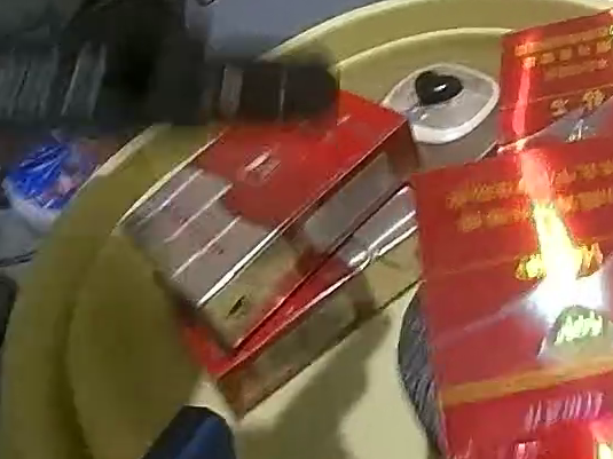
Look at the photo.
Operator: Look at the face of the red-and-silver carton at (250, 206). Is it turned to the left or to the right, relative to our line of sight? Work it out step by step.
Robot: Normal (right, down, forward): (-0.29, -0.57, -0.77)
Result: To the left.
